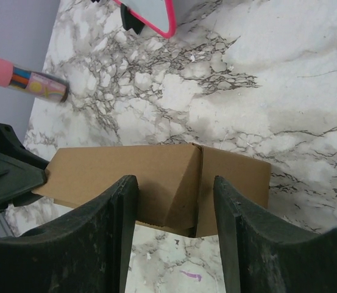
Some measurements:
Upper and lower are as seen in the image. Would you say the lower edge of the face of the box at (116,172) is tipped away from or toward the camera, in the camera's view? toward
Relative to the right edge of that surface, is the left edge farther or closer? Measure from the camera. farther
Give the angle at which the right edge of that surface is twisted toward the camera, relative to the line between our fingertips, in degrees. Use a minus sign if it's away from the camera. 34
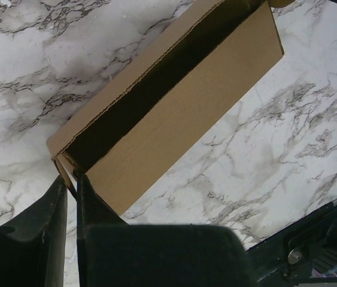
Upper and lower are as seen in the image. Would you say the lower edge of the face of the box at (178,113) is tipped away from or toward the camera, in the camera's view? away
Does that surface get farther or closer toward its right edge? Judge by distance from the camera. farther
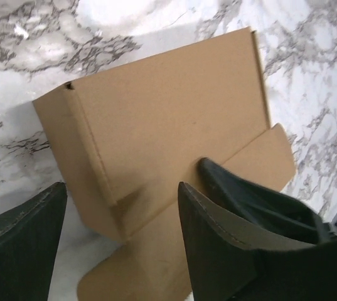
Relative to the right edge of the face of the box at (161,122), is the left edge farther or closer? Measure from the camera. closer
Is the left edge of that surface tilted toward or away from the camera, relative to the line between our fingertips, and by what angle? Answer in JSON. {"direction": "toward", "degrees": 36}
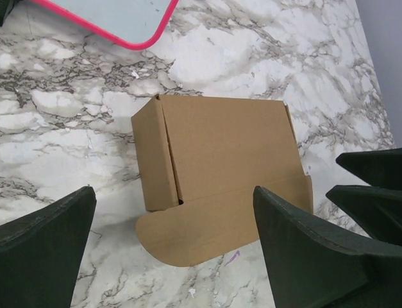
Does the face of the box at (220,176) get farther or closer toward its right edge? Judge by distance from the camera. farther
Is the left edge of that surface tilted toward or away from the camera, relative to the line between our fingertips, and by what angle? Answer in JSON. {"direction": "toward", "degrees": 33}
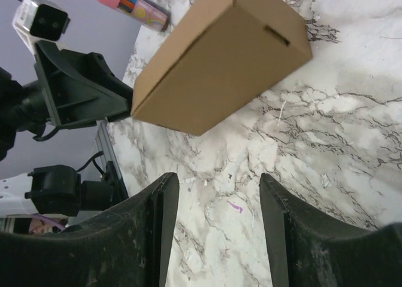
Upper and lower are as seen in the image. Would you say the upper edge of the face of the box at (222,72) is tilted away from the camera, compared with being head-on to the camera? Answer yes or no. no
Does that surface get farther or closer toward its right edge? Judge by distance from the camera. farther
